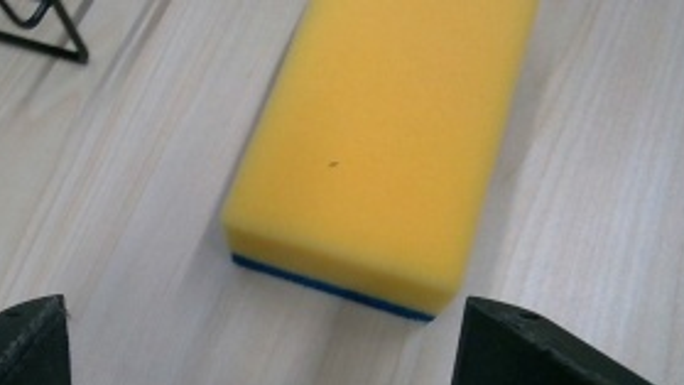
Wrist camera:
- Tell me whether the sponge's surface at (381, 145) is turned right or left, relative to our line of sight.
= right
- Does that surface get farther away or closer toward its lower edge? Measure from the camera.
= closer
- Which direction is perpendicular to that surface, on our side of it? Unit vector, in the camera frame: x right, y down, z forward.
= x=0.07, y=-0.47, z=-0.88
